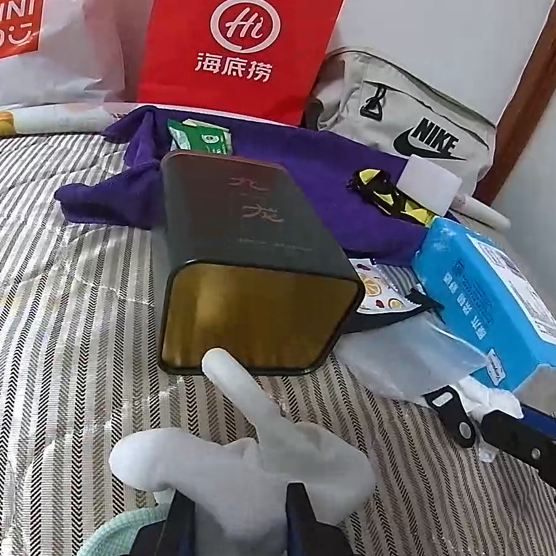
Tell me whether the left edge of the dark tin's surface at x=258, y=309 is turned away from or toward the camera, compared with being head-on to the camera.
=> Toward the camera.
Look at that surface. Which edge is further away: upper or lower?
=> The lower edge.
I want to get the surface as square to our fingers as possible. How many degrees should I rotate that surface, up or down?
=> Turn it up by 42 deg.
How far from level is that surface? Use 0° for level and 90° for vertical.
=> 89 deg.
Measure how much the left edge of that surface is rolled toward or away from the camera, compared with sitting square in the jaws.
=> Toward the camera by 9 deg.
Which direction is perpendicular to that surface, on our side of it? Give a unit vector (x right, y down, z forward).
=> [0.22, 0.62, -0.75]
